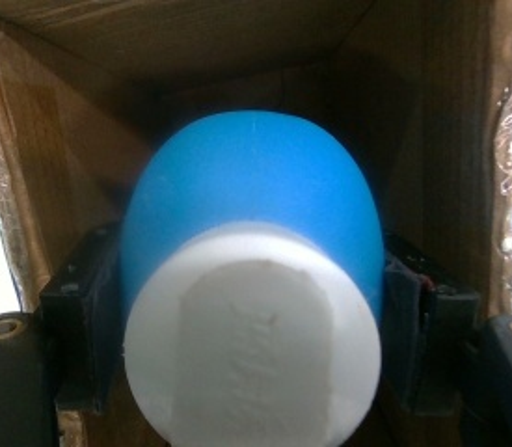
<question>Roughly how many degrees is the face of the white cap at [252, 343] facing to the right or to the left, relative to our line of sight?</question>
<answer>1° right</answer>
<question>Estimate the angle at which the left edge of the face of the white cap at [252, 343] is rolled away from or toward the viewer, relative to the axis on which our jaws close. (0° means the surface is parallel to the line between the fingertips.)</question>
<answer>6° away</answer>
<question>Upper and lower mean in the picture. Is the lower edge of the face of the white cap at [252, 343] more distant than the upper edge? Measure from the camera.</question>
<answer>Yes</answer>
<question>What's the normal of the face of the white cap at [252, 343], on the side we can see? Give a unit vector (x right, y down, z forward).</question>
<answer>[0.04, 0.13, -0.99]</answer>
